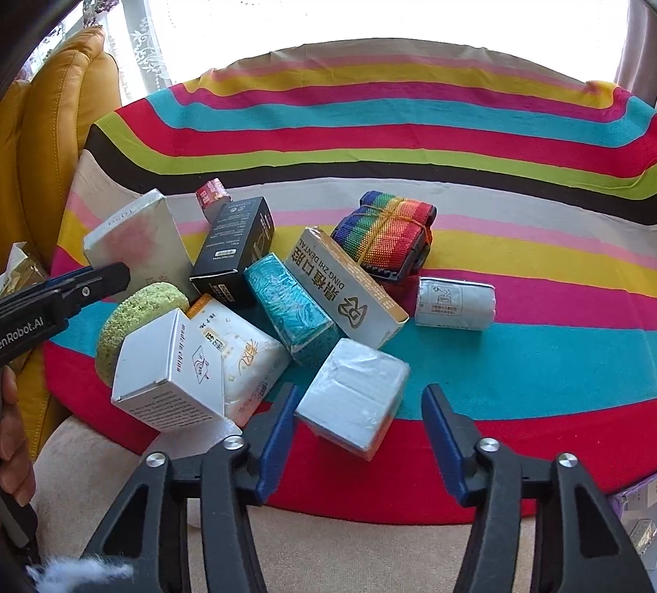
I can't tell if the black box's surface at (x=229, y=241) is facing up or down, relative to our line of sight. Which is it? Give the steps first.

Normal (right, down, forward): (-0.16, -0.58, -0.80)
Result: up

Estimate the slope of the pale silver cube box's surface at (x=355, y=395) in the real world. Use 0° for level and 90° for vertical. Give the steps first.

Normal (right, down, forward): (-0.12, -0.61, -0.79)
Up: (-0.16, -0.59, -0.79)
Result: 2°

